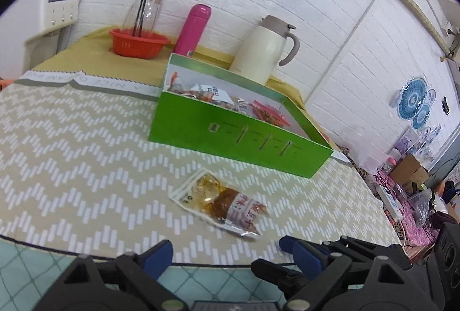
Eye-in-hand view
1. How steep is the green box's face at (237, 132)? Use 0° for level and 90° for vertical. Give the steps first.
Normal (right, down, forward): [0.18, 0.65, -0.74]
Up: [0.42, -0.74, -0.52]
Result: 89 degrees
